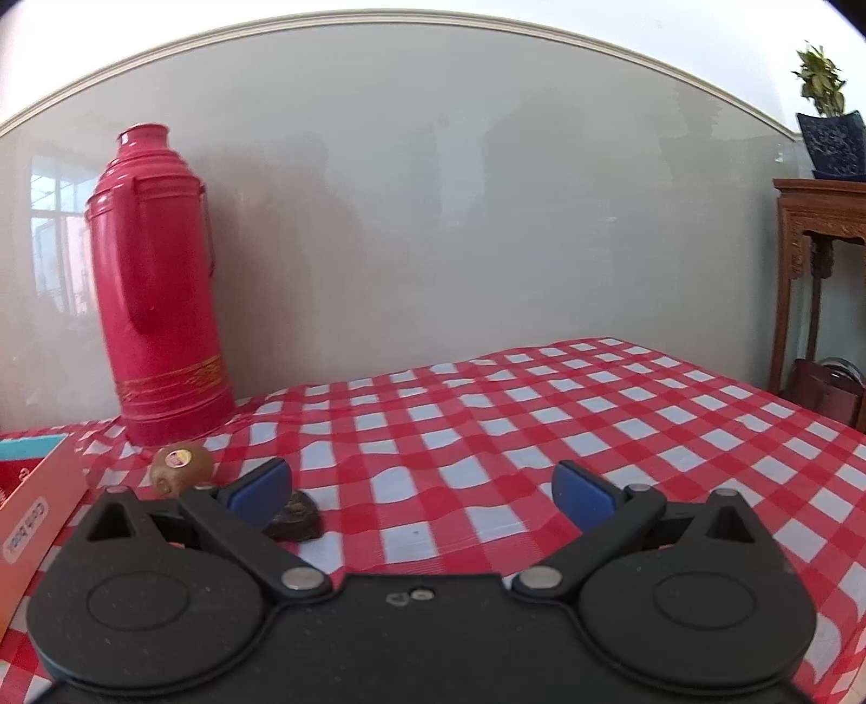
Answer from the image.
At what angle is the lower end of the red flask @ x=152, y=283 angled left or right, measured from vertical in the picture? 8 degrees right
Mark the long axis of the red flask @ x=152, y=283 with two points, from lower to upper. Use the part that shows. x=187, y=440 and x=144, y=124
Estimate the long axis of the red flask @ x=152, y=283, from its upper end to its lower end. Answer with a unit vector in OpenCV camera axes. (0.06, 0.96, 0.27)
